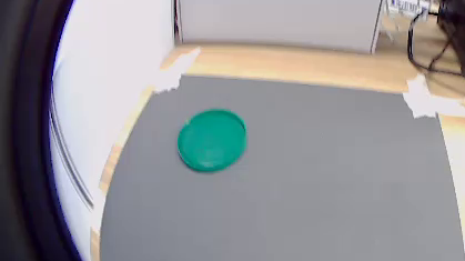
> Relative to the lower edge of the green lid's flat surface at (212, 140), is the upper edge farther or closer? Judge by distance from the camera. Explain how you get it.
Normal (right, down, forward): [-0.14, -0.70, -0.70]
Result: farther
